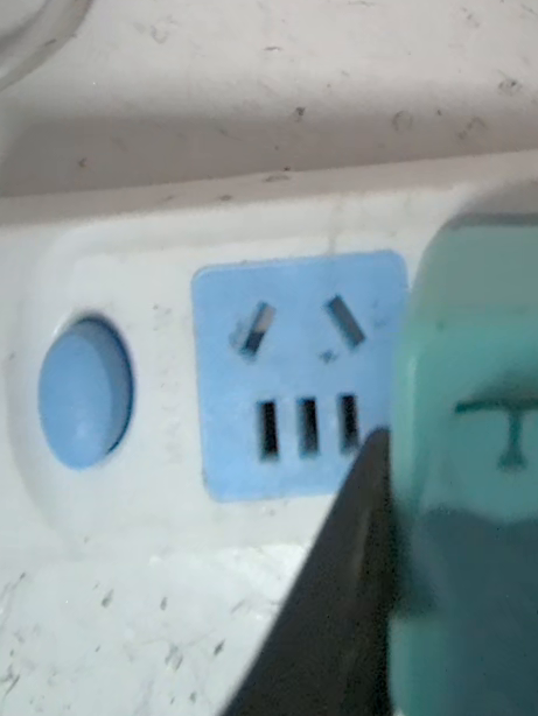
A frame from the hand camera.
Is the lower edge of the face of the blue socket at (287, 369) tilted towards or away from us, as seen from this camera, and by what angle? away from us by 21°
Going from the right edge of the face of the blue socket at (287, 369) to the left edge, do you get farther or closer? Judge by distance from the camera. farther
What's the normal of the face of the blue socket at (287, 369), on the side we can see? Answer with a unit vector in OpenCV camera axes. x=-0.28, y=0.33, z=-0.90
